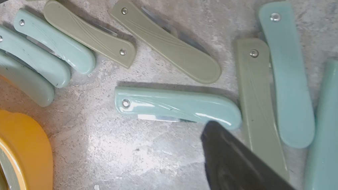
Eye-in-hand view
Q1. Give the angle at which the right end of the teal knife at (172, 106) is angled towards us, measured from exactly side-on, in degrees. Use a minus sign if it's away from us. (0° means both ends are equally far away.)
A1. 1

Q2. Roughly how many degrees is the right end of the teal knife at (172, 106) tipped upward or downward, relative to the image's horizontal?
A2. Downward by 5°.

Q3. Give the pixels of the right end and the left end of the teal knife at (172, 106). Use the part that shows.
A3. (240, 112) and (114, 100)

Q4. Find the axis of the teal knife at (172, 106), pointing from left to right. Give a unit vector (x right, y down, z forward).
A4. [1.00, 0.01, -0.02]

